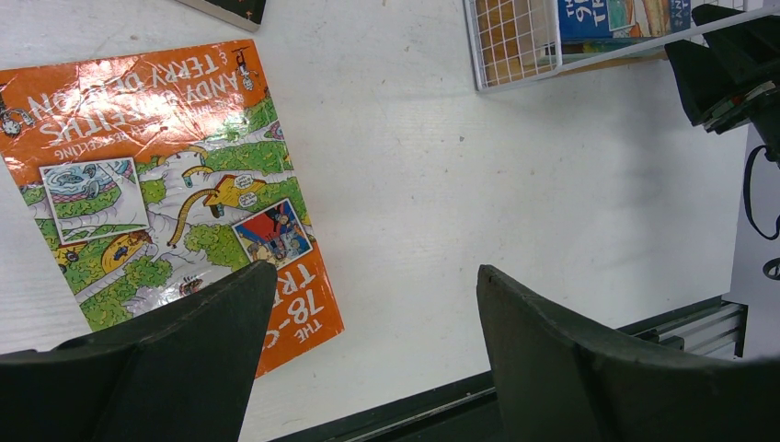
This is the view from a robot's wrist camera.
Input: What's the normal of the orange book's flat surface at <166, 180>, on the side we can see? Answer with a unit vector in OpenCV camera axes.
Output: (0.54, 0.11, -0.84)
